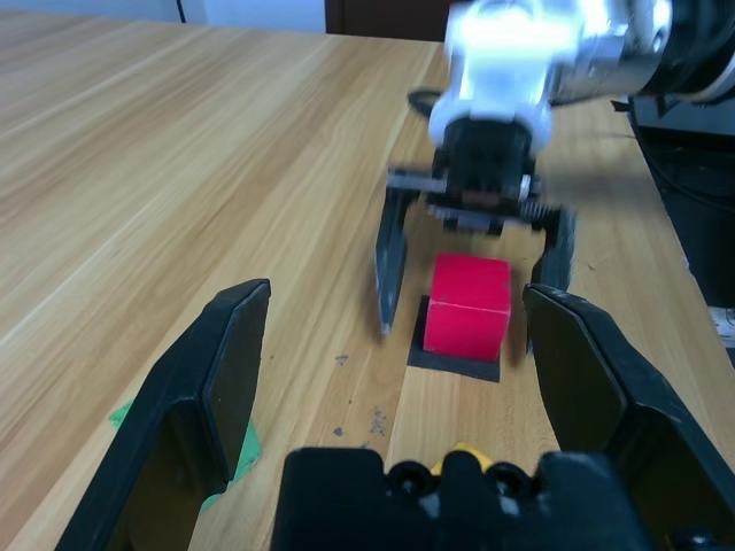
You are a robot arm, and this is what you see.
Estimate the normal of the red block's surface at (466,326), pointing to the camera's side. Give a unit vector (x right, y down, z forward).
x=-0.24, y=0.62, z=-0.75
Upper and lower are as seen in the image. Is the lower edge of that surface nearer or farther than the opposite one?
Farther.
